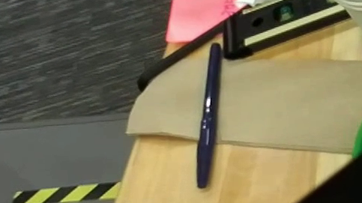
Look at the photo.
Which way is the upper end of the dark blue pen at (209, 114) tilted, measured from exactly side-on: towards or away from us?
Away.
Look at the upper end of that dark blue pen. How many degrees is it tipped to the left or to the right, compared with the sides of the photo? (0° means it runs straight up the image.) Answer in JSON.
{"direction": "right", "degrees": 6}
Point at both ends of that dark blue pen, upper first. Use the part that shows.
(216, 43) and (202, 188)
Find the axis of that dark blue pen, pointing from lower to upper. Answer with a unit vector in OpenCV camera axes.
x=0.09, y=-0.86, z=0.51
